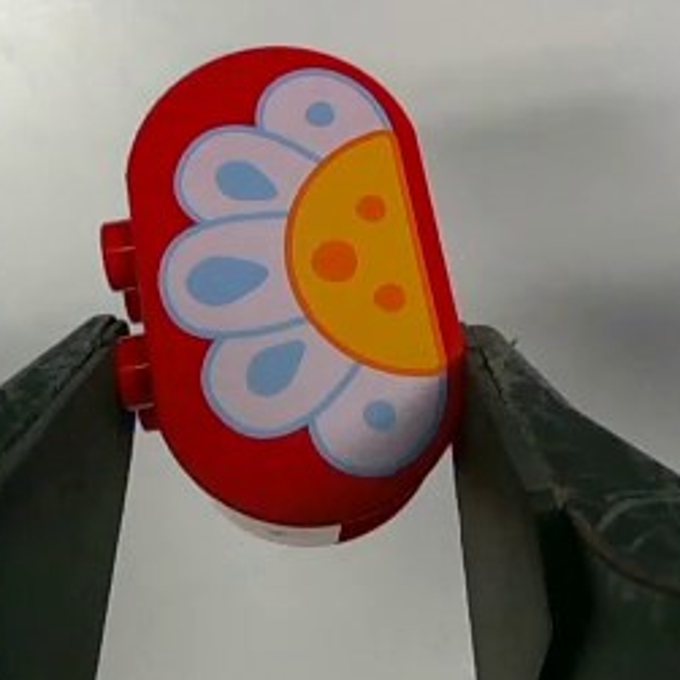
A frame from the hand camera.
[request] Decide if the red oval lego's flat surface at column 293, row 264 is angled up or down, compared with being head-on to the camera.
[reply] Up
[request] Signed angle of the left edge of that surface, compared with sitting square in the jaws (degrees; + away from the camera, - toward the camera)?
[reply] -1
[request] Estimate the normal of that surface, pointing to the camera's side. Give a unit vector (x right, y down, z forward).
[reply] x=0.01, y=-0.22, z=-0.97
